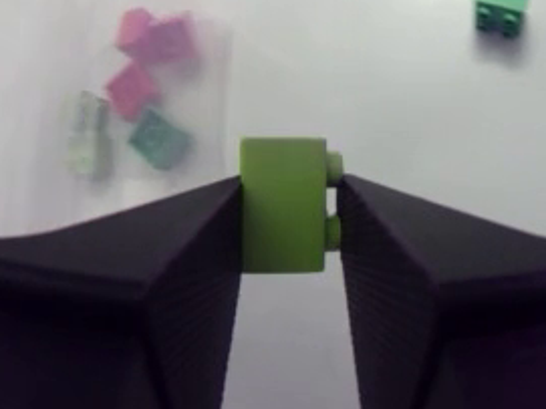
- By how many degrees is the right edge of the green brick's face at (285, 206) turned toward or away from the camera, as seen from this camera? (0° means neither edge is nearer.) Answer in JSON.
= {"direction": "away", "degrees": 2}
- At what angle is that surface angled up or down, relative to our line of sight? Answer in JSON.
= {"direction": "down", "degrees": 8}
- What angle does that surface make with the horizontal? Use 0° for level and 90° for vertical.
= 25°
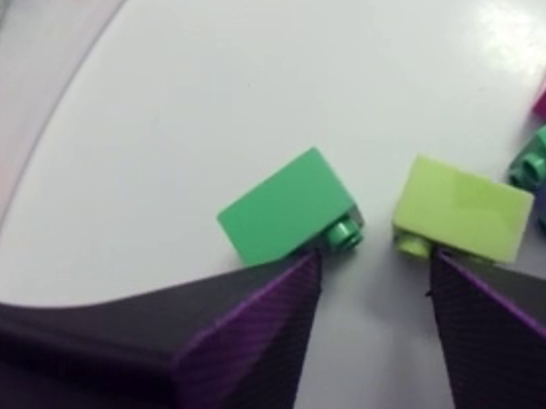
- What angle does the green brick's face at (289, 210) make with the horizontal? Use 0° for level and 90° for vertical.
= 4°
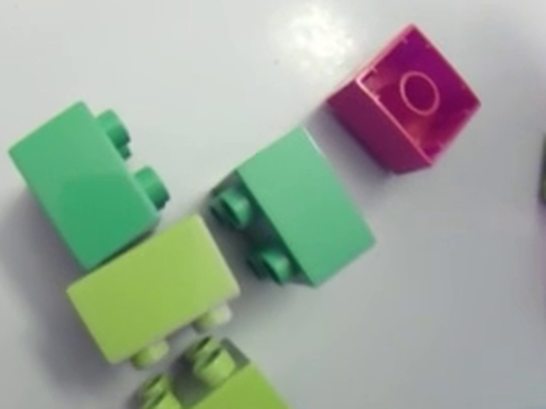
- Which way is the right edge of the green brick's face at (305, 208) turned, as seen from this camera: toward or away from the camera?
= Away
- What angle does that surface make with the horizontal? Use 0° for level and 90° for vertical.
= 0°
